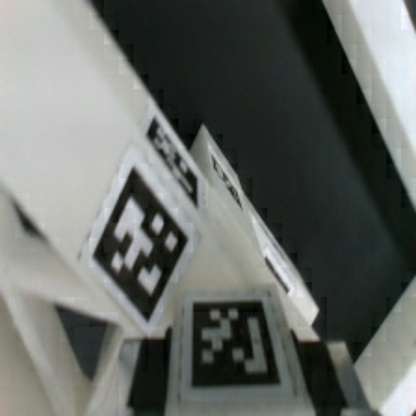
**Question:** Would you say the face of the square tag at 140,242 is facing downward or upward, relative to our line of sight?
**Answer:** downward

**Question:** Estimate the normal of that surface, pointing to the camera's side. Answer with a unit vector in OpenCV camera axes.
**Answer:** x=0.06, y=0.29, z=-0.95

